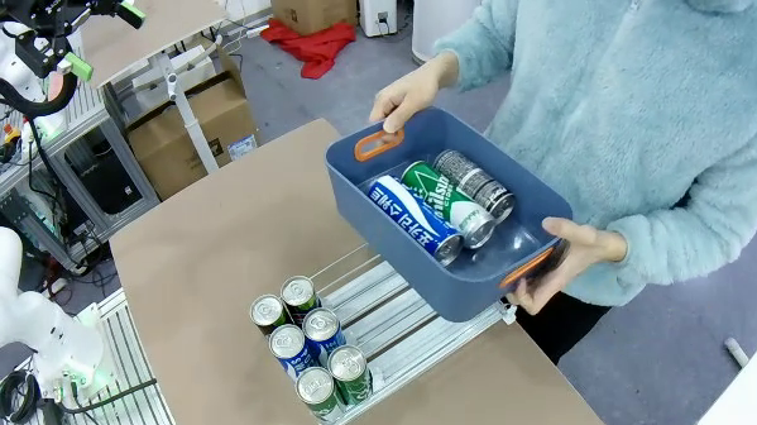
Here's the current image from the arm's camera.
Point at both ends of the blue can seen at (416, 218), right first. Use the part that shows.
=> (458, 254) and (374, 183)
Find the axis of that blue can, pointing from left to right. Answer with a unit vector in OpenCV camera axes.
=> (0.69, 0.60, -0.39)
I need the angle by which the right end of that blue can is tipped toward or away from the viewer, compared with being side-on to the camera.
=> toward by 19°
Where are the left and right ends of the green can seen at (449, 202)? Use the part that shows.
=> (409, 166) and (489, 238)
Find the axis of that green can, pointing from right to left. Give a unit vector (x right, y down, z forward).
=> (-0.61, -0.61, 0.51)
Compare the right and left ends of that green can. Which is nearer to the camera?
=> right
